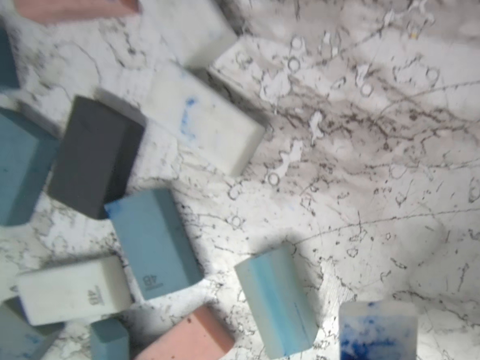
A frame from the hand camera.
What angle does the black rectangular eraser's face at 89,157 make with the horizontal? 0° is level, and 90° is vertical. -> 2°
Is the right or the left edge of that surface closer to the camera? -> the right edge
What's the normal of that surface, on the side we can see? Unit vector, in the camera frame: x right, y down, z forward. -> x=-0.44, y=0.01, z=-0.90
